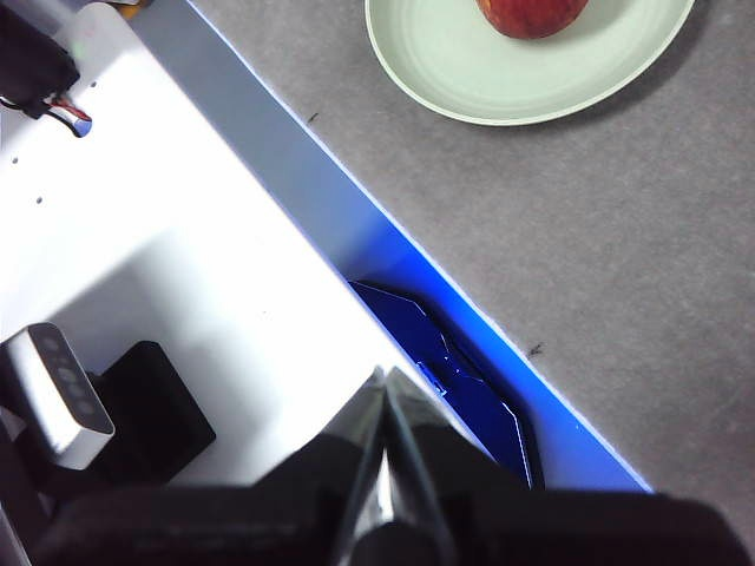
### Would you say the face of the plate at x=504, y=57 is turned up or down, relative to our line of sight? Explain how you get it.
Normal (right, down, forward): (-0.30, -0.22, -0.93)
Result: up

